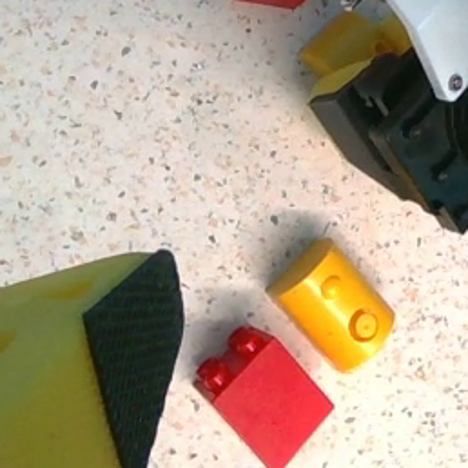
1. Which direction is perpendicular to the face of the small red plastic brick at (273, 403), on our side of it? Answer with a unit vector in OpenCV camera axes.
[0.24, 0.03, -0.97]
